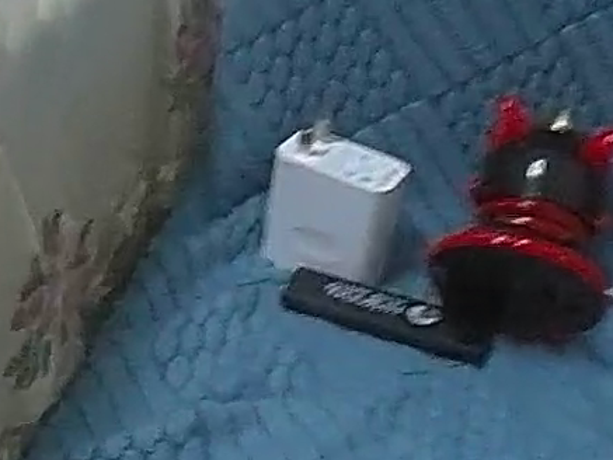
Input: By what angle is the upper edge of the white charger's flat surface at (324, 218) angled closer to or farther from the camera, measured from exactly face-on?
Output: 26 deg closer
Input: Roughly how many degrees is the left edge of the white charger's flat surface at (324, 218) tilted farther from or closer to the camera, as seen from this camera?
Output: 29 deg farther
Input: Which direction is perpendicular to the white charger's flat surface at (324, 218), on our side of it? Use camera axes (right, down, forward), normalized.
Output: x=-0.45, y=0.40, z=-0.80
